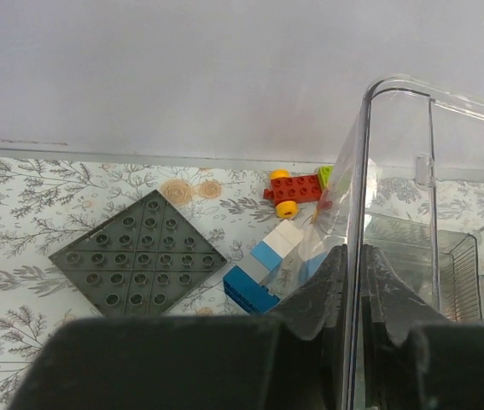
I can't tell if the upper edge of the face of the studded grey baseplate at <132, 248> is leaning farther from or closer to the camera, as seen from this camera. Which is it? Farther.
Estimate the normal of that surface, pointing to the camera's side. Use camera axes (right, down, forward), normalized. (0.00, -0.42, -0.91)
